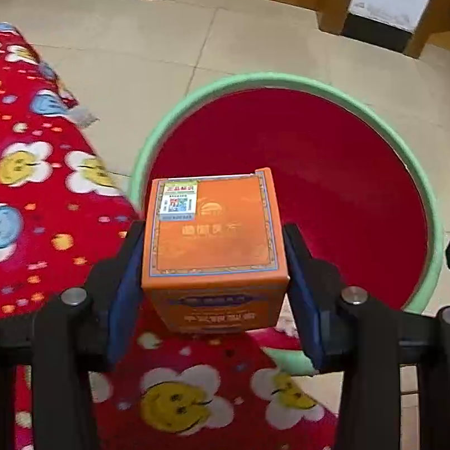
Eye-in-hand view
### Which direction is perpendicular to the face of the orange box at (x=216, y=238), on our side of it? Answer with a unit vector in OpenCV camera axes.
x=-0.01, y=-0.53, z=-0.85

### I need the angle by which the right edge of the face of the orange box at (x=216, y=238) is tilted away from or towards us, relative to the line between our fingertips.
2° towards us

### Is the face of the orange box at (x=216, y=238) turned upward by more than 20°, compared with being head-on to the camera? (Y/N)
Y

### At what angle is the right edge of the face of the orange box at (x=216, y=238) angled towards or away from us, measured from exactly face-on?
2° towards us

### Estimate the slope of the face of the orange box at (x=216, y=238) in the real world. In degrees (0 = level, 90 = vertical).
9°

